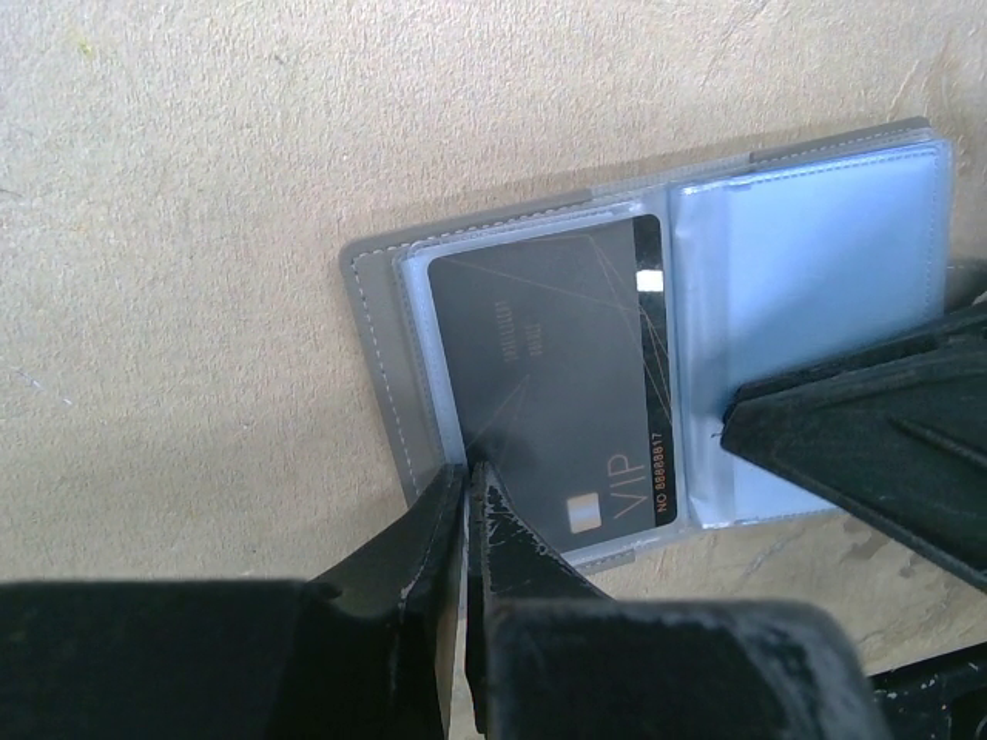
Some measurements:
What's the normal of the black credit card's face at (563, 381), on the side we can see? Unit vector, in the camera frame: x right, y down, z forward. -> (0.19, 0.28, -0.94)
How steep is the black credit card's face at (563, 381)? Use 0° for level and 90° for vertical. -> 4°
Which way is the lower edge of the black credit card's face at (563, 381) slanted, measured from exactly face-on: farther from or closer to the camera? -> farther from the camera
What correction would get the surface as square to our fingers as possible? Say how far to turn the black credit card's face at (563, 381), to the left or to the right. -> turn it 13° to the left
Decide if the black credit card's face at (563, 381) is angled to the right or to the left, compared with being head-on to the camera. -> to the right
